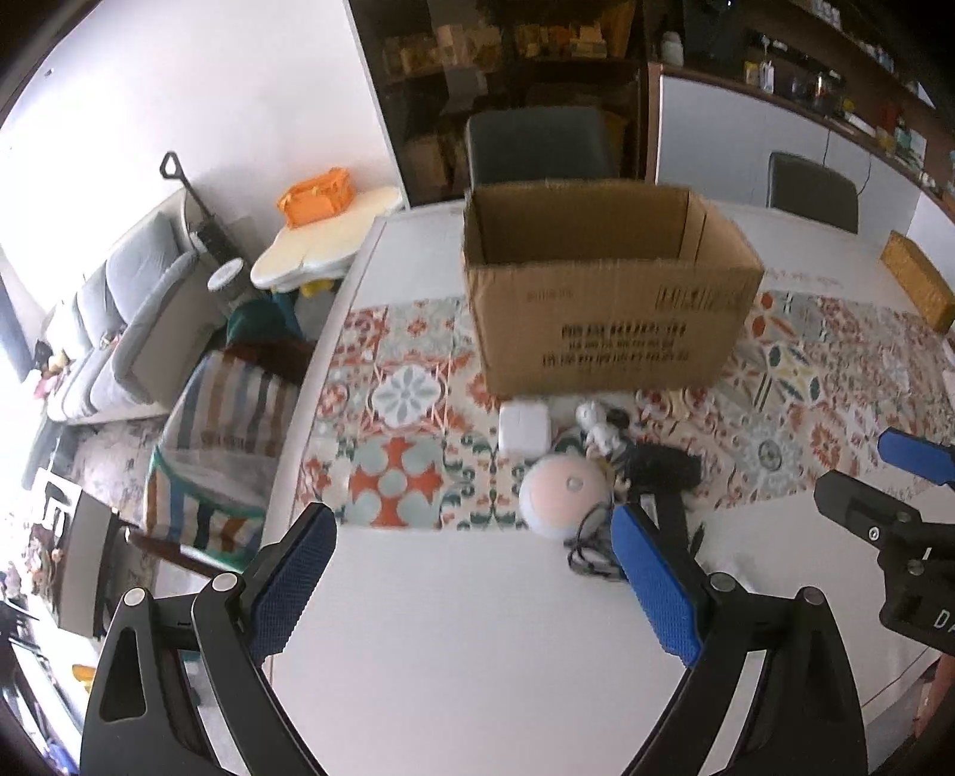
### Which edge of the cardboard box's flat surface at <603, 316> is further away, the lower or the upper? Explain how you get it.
Normal (right, down, forward): [-0.04, 0.82, -0.58]
Result: the lower edge

